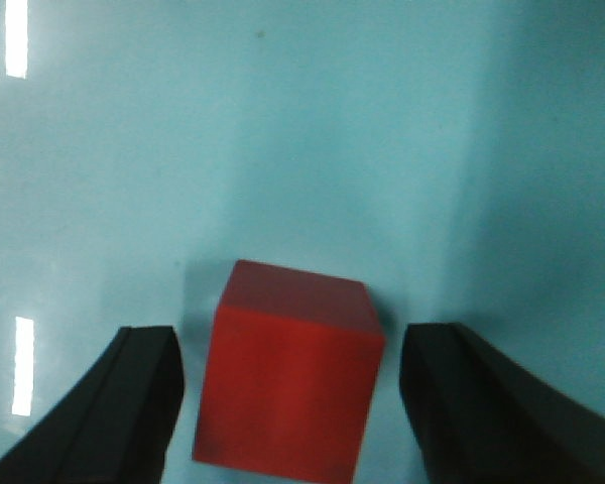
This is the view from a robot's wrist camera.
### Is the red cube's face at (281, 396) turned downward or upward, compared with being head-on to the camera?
downward

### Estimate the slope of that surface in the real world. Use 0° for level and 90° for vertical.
3 degrees

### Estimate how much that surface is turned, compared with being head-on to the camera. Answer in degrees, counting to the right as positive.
-4

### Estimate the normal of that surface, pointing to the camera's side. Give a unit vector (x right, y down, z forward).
(-0.01, 0.19, -0.98)

